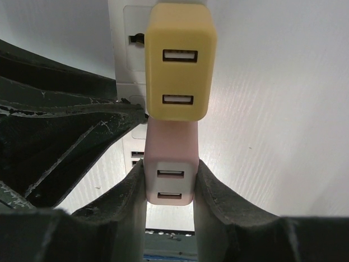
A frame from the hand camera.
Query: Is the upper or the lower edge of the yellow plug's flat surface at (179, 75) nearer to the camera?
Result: Upper
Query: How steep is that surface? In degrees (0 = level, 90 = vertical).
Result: 1 degree
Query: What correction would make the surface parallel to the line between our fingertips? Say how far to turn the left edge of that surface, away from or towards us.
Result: Turn it 1 degree towards us
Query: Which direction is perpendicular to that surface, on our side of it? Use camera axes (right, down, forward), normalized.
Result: x=-0.02, y=0.61, z=-0.79
